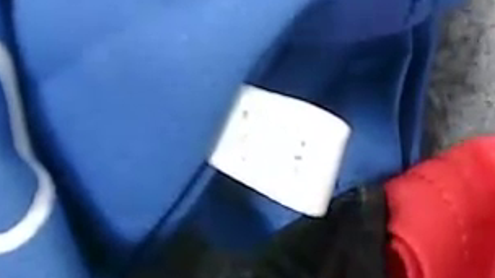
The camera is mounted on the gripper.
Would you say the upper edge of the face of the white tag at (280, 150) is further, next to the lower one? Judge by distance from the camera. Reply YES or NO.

NO

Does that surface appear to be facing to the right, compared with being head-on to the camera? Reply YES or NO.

NO

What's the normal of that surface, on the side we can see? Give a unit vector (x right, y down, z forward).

[-0.40, 0.35, -0.85]

